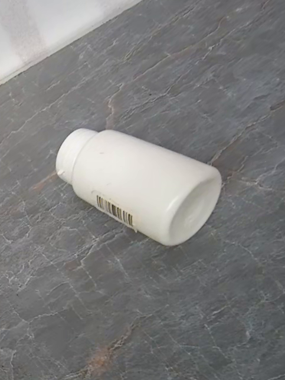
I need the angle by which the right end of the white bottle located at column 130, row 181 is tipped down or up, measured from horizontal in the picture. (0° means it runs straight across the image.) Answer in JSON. {"direction": "down", "degrees": 27}
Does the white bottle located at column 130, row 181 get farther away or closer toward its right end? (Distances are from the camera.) closer
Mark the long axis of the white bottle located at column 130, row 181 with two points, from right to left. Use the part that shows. column 207, row 220 and column 60, row 145
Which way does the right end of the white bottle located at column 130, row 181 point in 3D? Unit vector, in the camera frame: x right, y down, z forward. x=0.75, y=0.43, z=-0.50
